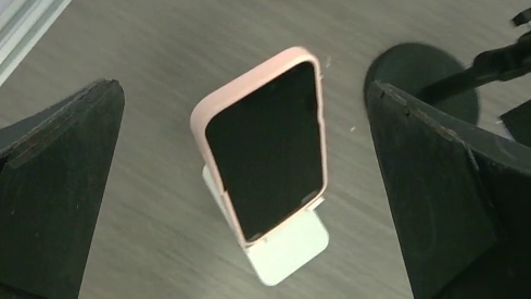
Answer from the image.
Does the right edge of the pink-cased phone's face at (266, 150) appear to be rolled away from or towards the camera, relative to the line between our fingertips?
Away.
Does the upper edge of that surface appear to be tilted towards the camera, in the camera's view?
Yes.
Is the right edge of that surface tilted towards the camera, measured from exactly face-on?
No.
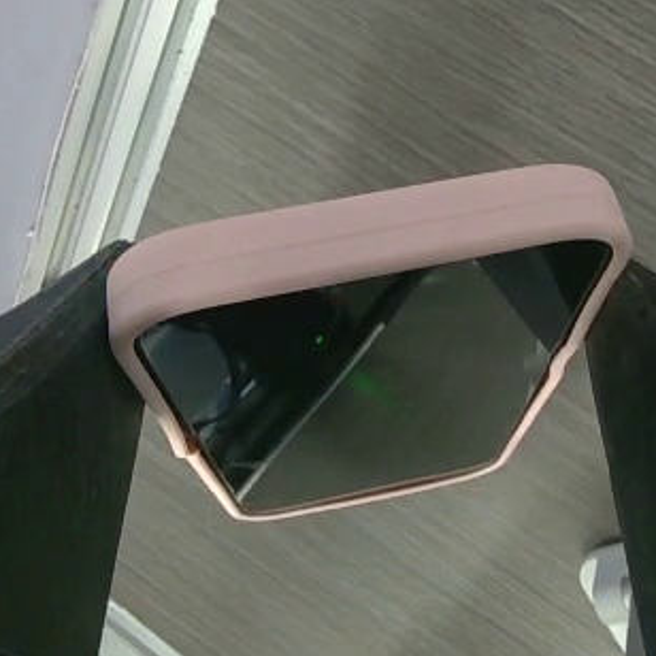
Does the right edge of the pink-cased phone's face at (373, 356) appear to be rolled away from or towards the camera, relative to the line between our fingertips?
Away.
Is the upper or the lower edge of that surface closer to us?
Upper.
